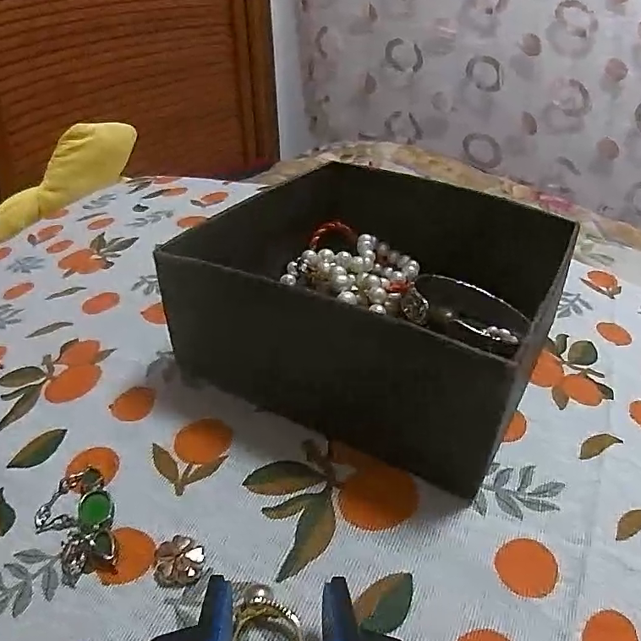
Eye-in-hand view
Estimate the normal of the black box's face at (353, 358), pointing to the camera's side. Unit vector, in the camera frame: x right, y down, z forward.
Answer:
(-0.52, 0.48, -0.71)
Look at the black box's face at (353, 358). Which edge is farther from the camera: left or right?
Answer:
The left edge
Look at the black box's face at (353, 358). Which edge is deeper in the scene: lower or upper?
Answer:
The lower edge
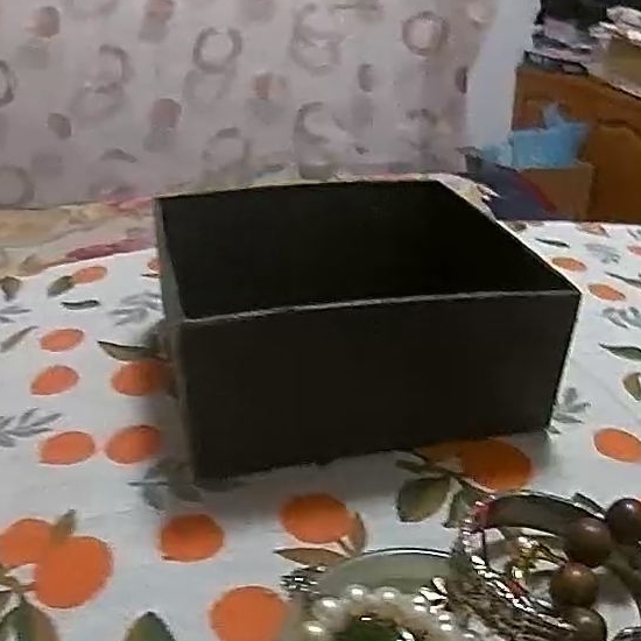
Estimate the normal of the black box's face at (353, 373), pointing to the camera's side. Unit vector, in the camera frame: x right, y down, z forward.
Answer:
(0.26, 0.44, -0.86)
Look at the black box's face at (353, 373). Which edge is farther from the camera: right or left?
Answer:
The right edge
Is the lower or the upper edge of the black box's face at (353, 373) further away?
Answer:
The lower edge
